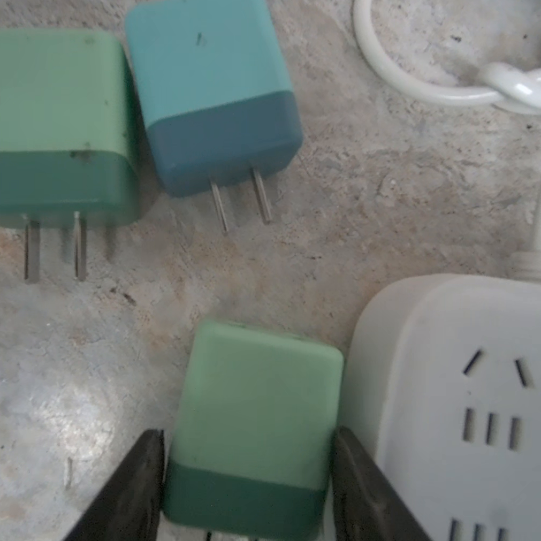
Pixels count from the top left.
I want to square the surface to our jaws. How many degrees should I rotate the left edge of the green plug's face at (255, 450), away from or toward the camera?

turn it away from the camera by 1 degree

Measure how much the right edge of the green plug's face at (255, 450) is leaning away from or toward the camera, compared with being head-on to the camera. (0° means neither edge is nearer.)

away by 4 degrees

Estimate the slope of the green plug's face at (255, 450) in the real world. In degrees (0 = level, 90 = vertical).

5 degrees

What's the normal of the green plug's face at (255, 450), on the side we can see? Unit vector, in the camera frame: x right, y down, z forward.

(0.11, -0.07, -0.99)

